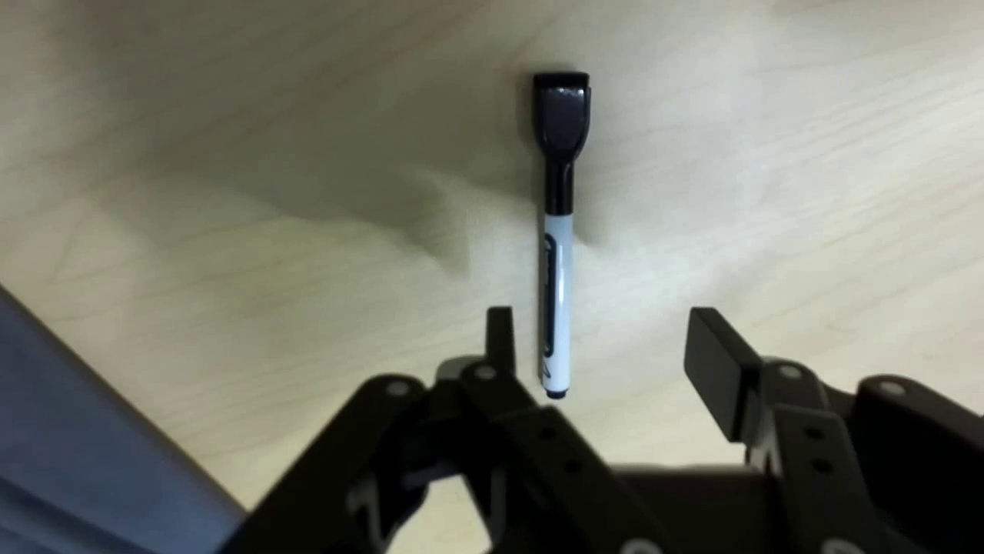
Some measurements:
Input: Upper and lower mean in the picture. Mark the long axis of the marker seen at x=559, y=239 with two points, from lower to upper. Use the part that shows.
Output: x=556, y=399 and x=562, y=72
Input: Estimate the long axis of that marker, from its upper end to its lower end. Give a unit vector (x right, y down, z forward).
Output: x=0.02, y=0.94, z=0.35
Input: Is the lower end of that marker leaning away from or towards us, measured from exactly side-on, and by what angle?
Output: Away by 18°.
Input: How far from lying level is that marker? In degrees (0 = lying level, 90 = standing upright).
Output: 1°.
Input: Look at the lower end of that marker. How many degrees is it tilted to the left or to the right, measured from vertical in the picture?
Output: Left by 1°.
